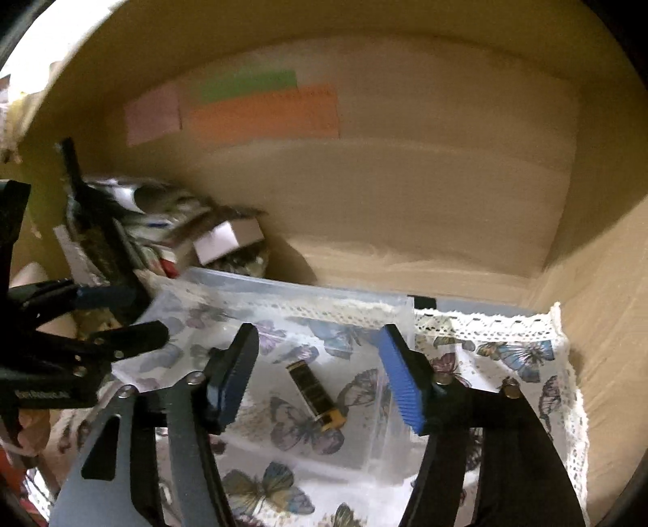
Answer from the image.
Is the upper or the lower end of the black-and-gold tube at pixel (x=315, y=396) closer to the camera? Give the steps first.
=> Ends: lower (x=336, y=430); upper (x=295, y=361)
Axis, upper to lower (right, down, forward): (0.48, 0.50, -0.72)
Result: lower
